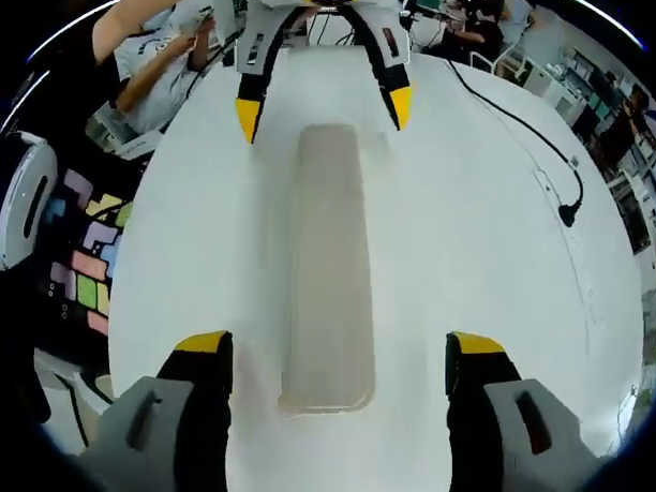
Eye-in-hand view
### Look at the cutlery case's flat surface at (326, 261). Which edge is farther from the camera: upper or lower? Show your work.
Normal (right, down, forward): [0.05, -0.39, -0.92]
Result: the upper edge

